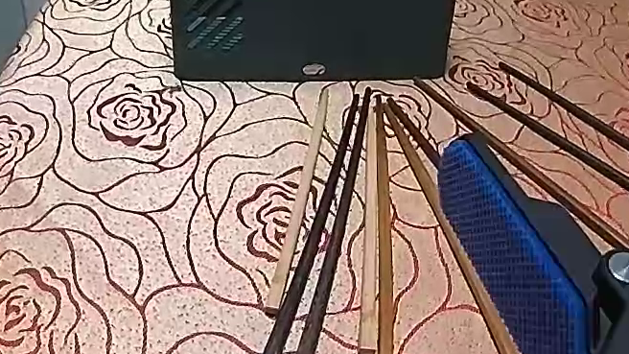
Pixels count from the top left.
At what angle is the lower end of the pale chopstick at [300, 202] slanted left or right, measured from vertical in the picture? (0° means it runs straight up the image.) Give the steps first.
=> Ends: lower [269, 314]; upper [327, 87]
Result: Left by 14°.
